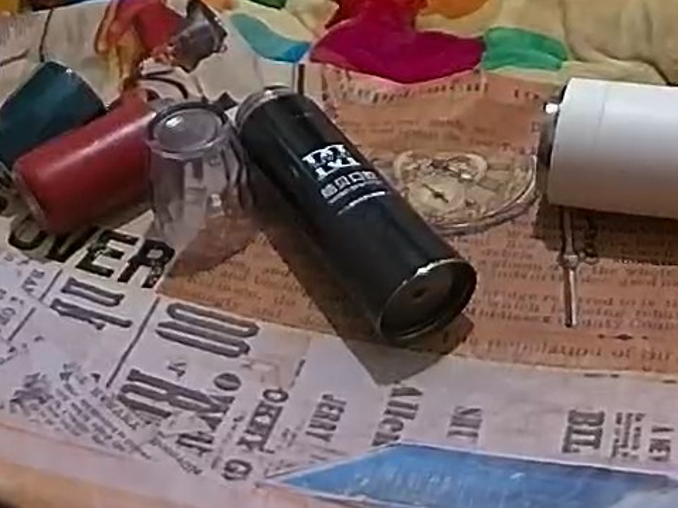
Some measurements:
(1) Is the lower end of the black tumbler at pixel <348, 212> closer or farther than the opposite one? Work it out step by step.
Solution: Ends: lower <445, 324>; upper <254, 95>
Axis, upper to lower (right, down, forward): (0.48, 0.65, -0.58)
Result: closer
